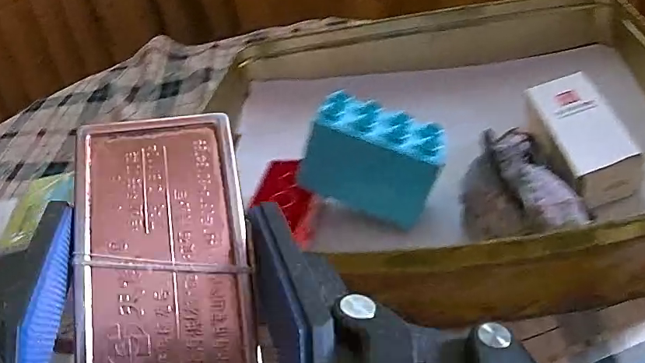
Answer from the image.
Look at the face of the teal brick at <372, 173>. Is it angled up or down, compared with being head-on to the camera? Down
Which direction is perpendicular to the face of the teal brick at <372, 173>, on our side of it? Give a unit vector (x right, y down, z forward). [-0.27, 0.51, -0.82]
